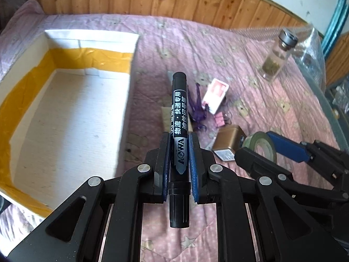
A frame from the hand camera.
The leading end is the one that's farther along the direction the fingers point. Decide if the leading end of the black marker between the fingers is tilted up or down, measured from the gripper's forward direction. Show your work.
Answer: Ends: upper (179, 72); lower (179, 228)
Axis, lower to upper (right, down, forward): (0.01, -0.92, 0.39)
Fingers: (0.01, -0.47, 0.88)
Result: Up
